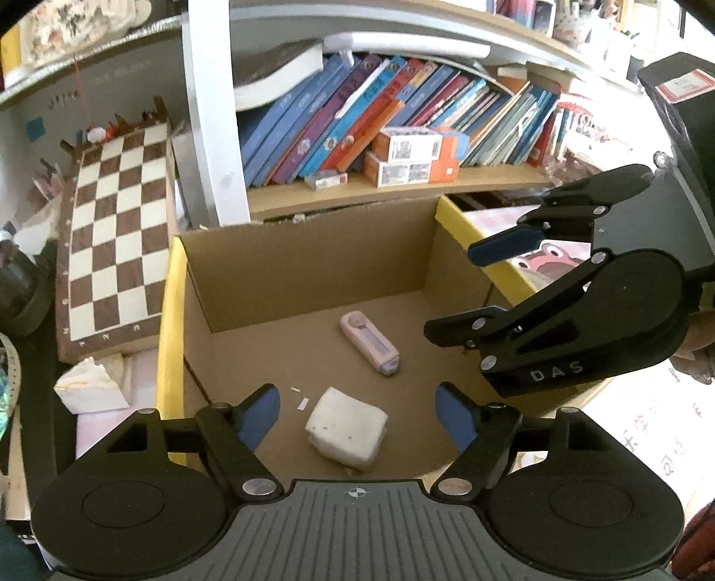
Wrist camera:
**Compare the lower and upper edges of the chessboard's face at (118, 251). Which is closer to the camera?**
Lower

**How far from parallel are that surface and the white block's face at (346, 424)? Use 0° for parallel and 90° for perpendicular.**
28°

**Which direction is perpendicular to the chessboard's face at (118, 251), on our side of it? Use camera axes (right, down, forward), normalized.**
(0.21, -0.33, -0.92)

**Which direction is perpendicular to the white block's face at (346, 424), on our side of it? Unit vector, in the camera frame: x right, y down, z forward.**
(0.07, -0.73, -0.68)

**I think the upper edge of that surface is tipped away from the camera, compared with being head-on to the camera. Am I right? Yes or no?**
Yes

